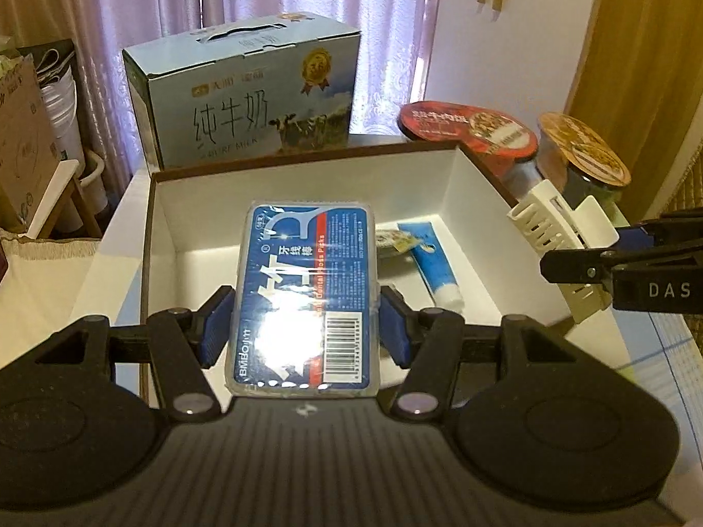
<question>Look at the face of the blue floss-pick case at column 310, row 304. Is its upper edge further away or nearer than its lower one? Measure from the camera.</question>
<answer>further away</answer>
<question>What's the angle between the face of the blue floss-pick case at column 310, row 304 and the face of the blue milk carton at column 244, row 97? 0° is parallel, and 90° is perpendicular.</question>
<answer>84°</answer>
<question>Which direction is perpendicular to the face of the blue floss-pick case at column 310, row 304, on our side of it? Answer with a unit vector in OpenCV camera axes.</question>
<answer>x=0.03, y=-0.46, z=-0.89</answer>
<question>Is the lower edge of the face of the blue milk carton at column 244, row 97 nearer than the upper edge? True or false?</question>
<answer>false</answer>
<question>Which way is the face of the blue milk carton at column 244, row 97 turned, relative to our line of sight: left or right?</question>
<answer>right</answer>
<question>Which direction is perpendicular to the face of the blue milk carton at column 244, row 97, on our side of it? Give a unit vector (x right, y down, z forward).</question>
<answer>x=0.65, y=0.63, z=-0.42</answer>
